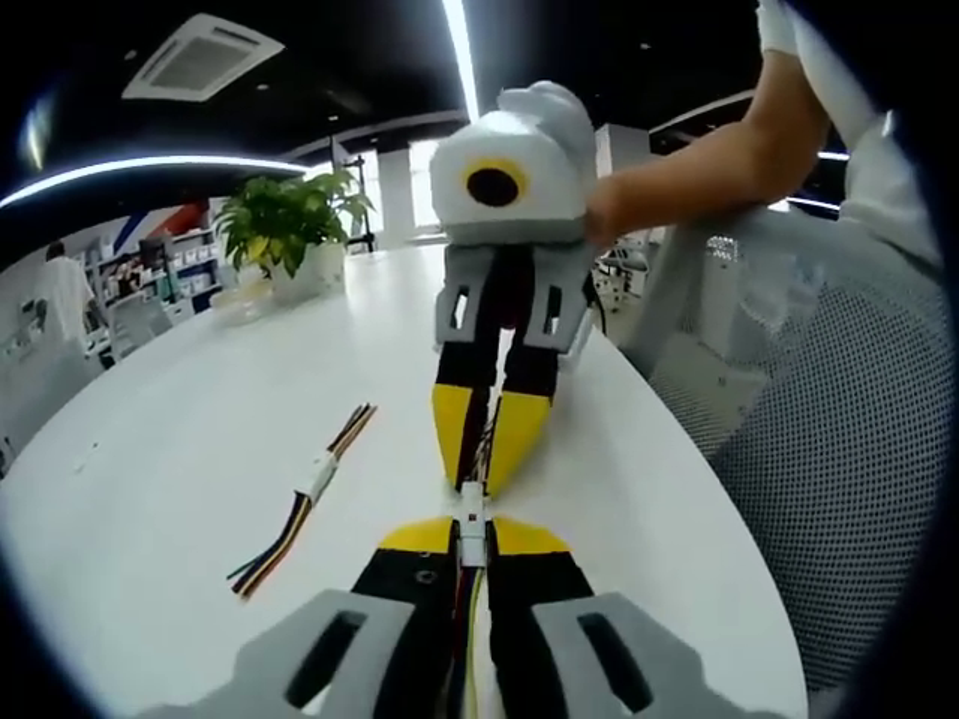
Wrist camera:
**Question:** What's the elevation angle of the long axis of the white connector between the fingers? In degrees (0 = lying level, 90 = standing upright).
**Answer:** 4°

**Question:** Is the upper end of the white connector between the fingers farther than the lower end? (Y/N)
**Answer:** Y

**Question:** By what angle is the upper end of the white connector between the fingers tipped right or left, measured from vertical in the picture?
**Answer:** 1° left

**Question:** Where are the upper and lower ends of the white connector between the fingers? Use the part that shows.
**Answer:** (x=472, y=481) and (x=473, y=567)

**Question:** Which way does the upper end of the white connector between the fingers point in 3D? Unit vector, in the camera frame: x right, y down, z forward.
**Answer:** x=-0.03, y=-0.36, z=0.93

